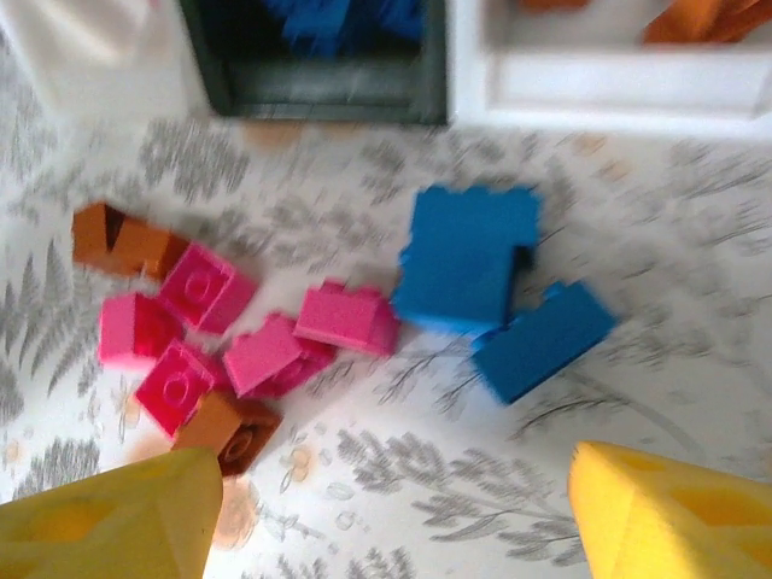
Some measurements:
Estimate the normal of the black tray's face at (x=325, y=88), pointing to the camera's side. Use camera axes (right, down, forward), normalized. x=-0.35, y=0.51, z=-0.79
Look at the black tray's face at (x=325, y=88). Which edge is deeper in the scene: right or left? the left edge
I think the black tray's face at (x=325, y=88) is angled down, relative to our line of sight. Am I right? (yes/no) yes
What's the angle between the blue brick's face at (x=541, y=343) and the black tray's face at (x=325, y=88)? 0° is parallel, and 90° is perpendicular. 46 degrees
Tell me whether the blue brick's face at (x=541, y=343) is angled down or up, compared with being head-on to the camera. up
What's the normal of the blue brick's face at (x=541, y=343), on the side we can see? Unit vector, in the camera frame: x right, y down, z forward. x=-0.29, y=-0.25, z=-0.92
